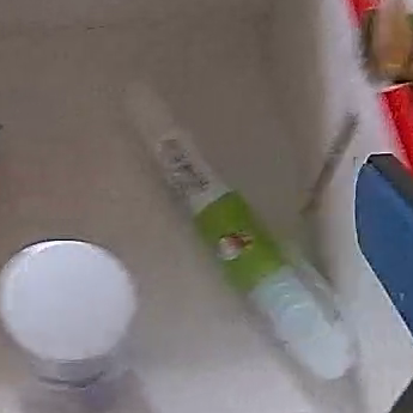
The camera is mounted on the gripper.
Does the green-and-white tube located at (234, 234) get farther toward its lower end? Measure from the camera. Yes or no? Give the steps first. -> Ends: lower (342, 376); upper (127, 89)
Axis, upper to lower (right, down, forward): [0.55, 0.76, -0.35]
Result: no
